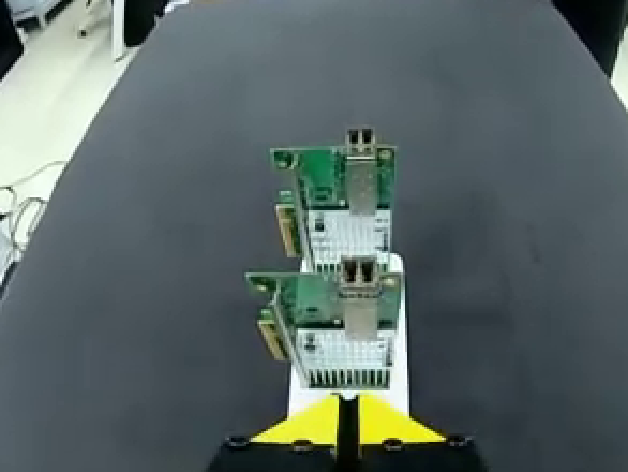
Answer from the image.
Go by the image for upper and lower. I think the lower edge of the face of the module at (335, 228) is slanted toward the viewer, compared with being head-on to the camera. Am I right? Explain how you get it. Normal (right, down, forward): x=-0.14, y=0.73, z=-0.67
Result: no
